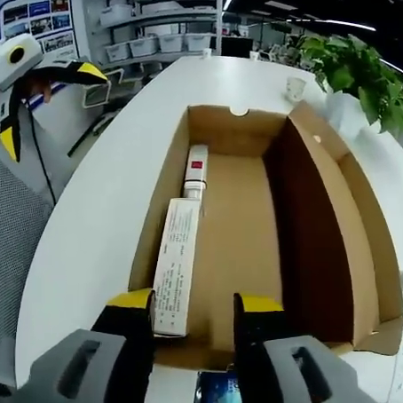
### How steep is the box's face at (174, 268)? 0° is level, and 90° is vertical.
1°

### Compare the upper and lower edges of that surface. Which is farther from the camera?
upper

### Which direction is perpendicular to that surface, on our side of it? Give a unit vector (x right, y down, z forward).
x=0.03, y=-0.61, z=-0.79

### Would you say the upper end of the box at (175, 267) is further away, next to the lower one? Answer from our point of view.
yes

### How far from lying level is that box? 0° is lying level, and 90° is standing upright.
1°

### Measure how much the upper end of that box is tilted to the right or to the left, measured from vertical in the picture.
7° right

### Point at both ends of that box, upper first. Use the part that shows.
(184, 198) and (168, 335)

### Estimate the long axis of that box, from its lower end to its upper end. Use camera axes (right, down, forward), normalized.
x=0.05, y=-0.79, z=0.61

